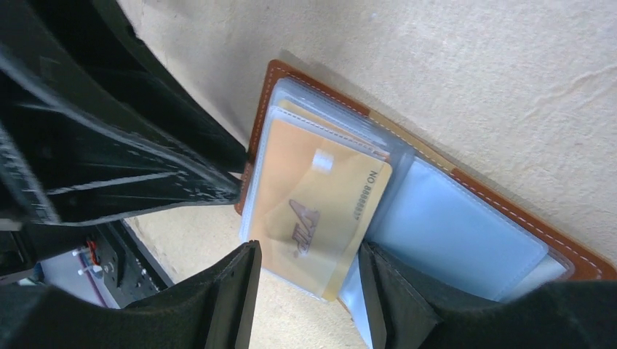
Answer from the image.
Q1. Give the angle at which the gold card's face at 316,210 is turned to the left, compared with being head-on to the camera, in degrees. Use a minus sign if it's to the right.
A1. 24

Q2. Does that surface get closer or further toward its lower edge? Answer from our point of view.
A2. Further

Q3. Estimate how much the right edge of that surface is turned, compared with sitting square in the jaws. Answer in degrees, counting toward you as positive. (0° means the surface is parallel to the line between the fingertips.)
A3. 22

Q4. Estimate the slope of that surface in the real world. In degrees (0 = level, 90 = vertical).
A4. 15 degrees

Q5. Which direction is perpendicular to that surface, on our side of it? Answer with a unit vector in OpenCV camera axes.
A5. [-0.39, 0.32, -0.86]

